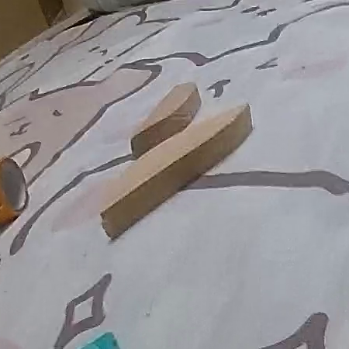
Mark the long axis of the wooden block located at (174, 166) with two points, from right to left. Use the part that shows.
(252, 112) and (101, 226)
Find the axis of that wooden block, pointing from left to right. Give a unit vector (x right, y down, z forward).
x=0.75, y=-0.55, z=0.37
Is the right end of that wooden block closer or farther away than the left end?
farther away
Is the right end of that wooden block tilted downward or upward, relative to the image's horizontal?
up
